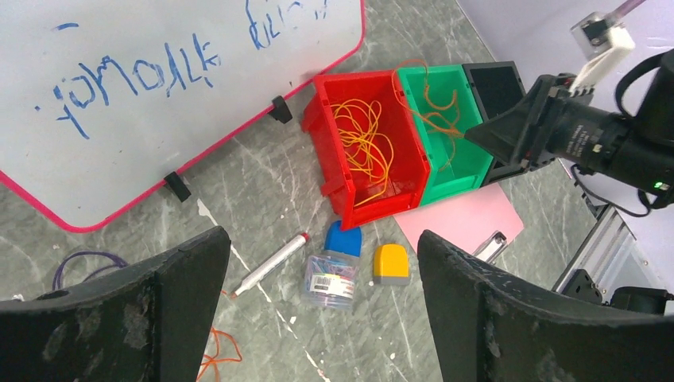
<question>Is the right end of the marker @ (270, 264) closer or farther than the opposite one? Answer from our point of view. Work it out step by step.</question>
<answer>Ends: right (307, 234); left (231, 297)
Axis, left to right (right, down, forward): [0.70, -0.55, 0.44]
Result: farther</answer>
